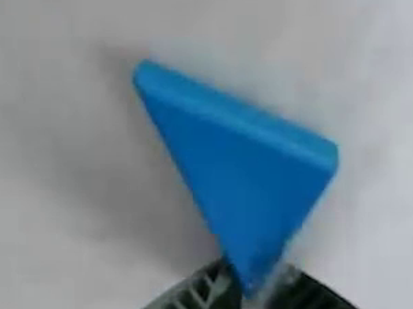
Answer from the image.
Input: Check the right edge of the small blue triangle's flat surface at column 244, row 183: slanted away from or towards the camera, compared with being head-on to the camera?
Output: Towards.
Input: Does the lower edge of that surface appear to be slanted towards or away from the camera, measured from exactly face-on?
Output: Away.
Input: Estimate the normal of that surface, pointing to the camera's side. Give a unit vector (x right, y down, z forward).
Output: [-0.18, 0.51, -0.84]
